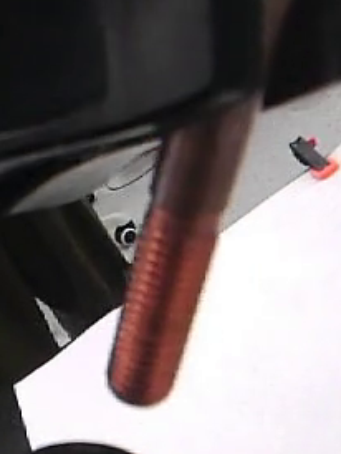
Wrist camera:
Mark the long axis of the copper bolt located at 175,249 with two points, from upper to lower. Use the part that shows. 217,87 and 135,404
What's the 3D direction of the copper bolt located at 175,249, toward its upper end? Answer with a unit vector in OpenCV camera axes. x=0.20, y=-0.82, z=-0.54
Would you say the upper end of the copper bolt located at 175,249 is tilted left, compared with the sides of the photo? no
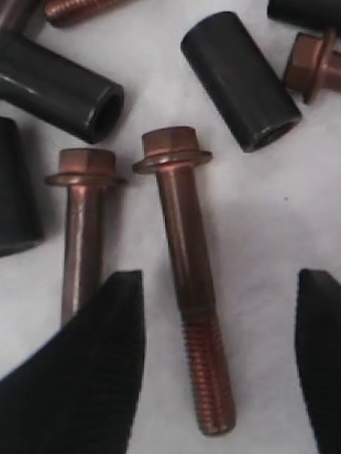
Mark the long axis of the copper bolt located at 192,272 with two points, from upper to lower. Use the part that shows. 168,128 and 219,434
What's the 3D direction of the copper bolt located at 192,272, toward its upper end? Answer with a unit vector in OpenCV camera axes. x=-0.17, y=-0.99, z=-0.01
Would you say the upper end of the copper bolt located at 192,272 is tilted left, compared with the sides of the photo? yes
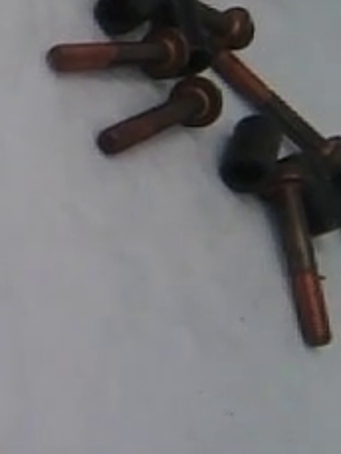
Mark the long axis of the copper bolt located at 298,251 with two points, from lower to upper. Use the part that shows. 316,346 and 279,159
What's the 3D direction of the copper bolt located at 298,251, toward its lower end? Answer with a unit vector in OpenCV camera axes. x=0.11, y=0.90, z=-0.43
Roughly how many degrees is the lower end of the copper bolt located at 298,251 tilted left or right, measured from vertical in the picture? 11 deg right
